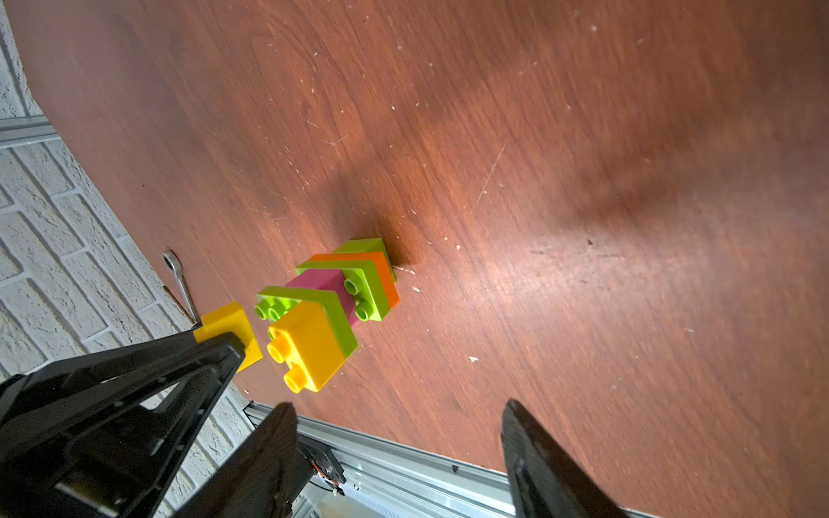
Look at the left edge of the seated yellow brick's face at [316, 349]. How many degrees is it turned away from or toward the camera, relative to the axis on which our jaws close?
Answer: toward by 52°
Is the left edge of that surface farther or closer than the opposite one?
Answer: closer
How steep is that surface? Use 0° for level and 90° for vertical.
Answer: 88°
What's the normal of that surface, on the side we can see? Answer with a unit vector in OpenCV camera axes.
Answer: [0.81, -0.07, -0.58]
